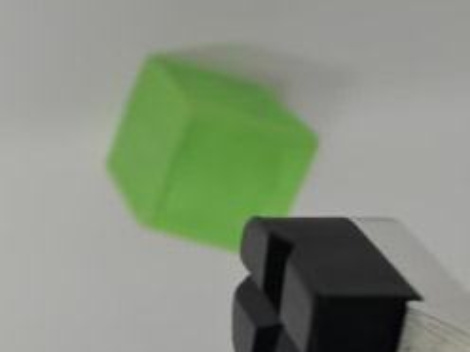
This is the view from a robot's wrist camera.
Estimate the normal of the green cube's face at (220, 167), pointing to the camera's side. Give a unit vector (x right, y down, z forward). (0.35, 0.44, -0.83)
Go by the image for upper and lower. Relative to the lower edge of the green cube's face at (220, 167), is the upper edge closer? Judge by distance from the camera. yes
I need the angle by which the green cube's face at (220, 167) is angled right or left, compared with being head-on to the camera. right by 22°
